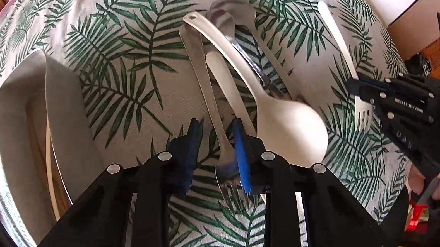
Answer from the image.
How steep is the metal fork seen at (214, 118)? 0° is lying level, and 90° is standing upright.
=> 1°
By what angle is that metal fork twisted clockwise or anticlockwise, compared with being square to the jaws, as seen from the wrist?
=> 18° anticlockwise
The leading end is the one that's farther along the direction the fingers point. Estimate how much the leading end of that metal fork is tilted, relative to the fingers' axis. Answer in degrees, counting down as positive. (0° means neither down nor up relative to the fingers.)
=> -56
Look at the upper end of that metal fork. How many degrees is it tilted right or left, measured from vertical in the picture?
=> 15° left
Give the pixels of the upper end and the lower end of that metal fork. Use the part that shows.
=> (189, 23) and (241, 211)
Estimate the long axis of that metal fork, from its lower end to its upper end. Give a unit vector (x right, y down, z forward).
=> (-0.26, -0.96, 0.06)
